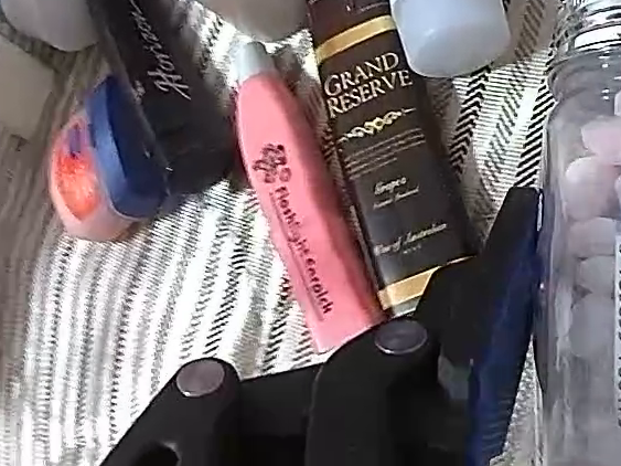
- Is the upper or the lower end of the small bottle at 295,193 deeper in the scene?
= upper
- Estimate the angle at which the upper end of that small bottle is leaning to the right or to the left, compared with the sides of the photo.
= left by 21°
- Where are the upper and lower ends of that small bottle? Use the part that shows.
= 245,42 and 358,339
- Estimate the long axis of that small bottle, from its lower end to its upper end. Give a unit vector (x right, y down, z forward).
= (-0.34, -0.85, 0.39)
